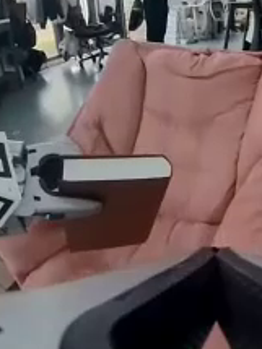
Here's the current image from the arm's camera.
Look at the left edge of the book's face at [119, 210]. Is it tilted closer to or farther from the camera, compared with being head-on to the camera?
Closer to the camera.
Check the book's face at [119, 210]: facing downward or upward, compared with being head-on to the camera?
Downward.
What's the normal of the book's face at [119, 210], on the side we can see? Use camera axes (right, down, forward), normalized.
(0.15, 0.76, -0.63)
